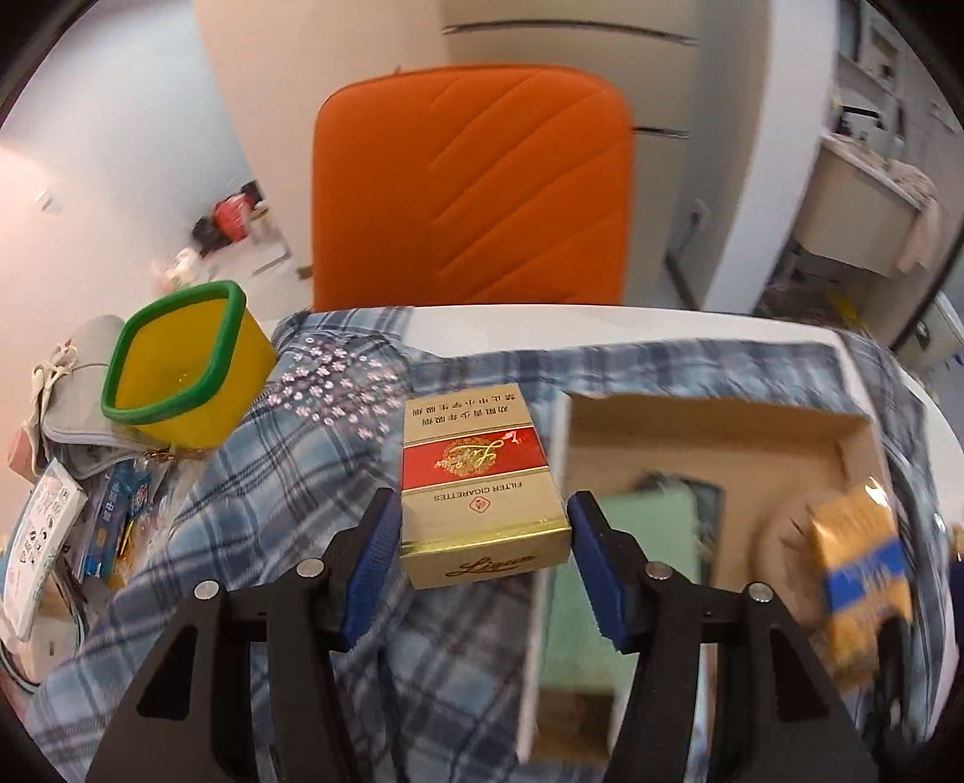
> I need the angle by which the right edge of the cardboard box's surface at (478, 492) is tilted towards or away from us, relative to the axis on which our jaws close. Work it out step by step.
Normal (right, down, forward): [-0.11, -0.69, -0.72]
Line between the fingertips: [1.00, 0.01, 0.02]
Result: 8 deg towards us
